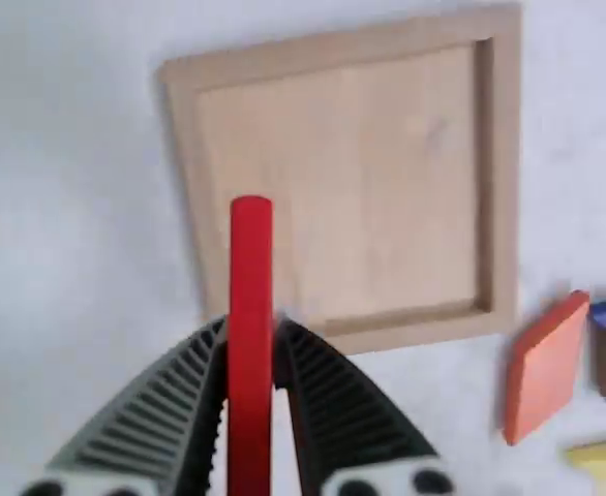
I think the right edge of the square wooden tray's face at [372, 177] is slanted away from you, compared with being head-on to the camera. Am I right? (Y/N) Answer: Y
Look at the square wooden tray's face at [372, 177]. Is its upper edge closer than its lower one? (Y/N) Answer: Y
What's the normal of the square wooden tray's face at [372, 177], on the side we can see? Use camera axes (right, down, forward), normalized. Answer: (0.10, 0.34, -0.94)
